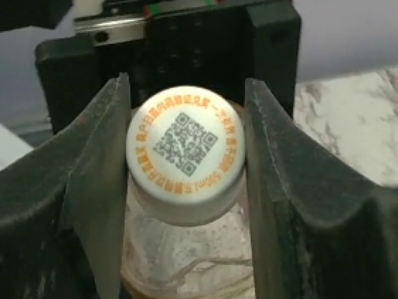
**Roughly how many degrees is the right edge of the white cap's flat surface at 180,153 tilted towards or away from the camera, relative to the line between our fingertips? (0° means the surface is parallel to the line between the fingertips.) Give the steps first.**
Normal (right, down, forward): [-0.10, -0.36, -0.93]
Line between the fingertips: [1.00, -0.01, -0.04]
Result: 3 degrees towards

